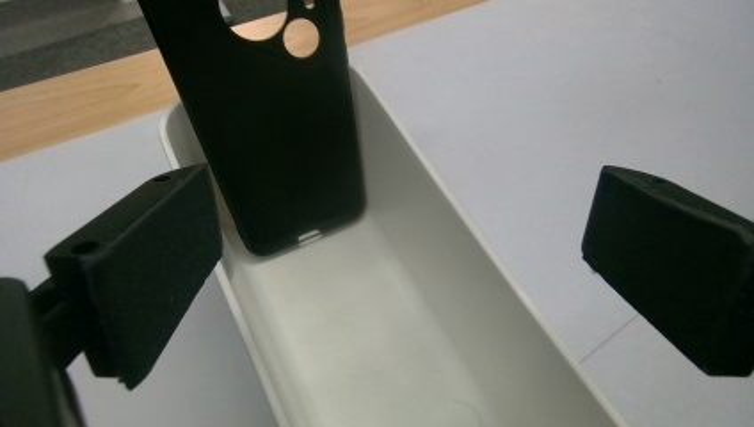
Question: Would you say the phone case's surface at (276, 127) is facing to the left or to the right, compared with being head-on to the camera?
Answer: right

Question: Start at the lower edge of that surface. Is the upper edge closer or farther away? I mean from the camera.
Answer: closer

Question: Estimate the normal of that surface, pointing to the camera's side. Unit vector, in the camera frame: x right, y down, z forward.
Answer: x=0.44, y=0.54, z=-0.72

